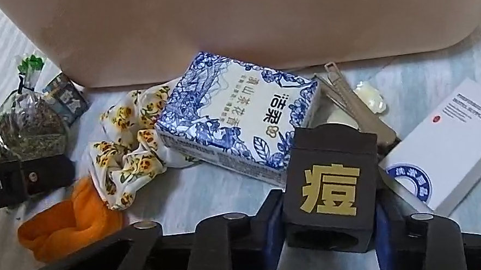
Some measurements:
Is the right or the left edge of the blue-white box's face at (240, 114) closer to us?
right

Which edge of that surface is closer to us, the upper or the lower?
lower

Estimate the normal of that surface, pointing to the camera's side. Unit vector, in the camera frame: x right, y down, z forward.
(-0.16, -0.45, -0.88)

